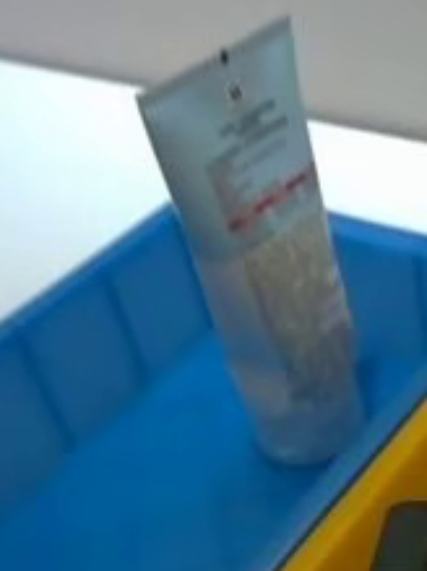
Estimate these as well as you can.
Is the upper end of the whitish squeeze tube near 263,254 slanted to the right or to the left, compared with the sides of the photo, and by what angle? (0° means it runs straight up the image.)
15 degrees left.
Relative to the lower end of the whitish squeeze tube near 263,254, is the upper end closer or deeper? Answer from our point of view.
Closer.
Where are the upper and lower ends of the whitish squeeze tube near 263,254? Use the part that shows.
203,28 and 319,463
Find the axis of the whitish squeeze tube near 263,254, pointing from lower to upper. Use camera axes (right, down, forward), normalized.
[-0.22, -0.80, -0.56]
